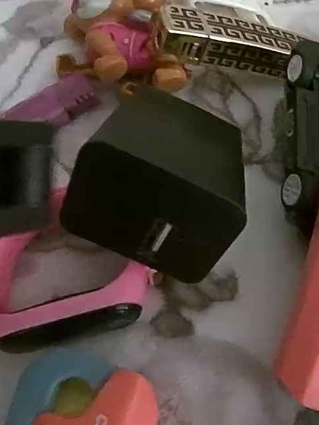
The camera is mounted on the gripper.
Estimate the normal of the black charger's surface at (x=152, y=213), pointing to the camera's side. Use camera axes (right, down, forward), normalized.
x=-0.17, y=0.55, z=-0.82
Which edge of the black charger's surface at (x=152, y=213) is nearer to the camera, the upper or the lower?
upper
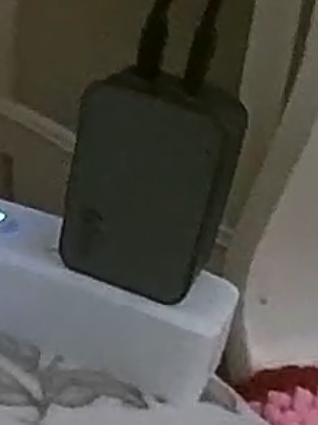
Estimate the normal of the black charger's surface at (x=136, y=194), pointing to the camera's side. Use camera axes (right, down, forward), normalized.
x=-0.25, y=0.34, z=-0.91
